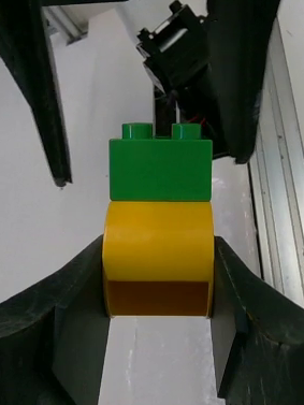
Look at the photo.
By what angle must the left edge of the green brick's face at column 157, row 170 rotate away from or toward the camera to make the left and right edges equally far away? turn it 1° toward the camera
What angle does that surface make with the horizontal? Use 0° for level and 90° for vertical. 46°
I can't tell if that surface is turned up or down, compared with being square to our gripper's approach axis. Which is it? up
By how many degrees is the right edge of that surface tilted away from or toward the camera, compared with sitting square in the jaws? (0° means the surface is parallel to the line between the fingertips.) 3° away
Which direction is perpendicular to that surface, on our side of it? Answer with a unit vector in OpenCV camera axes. x=-0.02, y=0.19, z=-0.98
